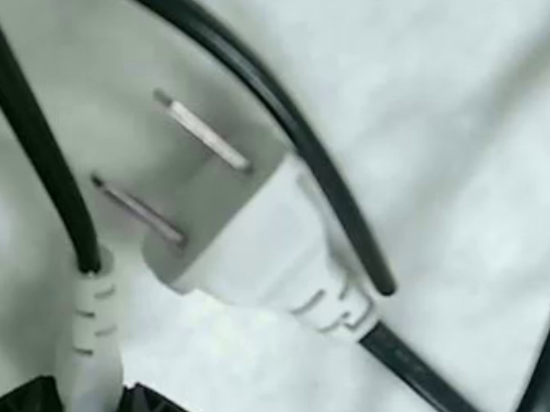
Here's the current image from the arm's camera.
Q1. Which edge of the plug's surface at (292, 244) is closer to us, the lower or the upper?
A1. Upper.

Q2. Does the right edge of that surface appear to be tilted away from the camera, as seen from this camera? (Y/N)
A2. Y

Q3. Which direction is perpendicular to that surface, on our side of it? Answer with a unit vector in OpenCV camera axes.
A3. x=0.47, y=0.49, z=-0.73

